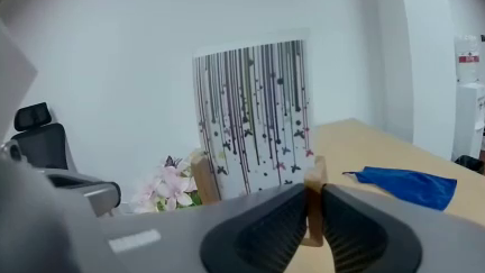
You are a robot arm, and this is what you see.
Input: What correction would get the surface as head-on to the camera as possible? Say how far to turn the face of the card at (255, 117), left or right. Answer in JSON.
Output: {"turn": "right", "degrees": 30}
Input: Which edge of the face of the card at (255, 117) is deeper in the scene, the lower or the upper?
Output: Lower
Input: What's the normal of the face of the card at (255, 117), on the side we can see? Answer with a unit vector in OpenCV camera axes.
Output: [-0.55, 0.28, -0.79]
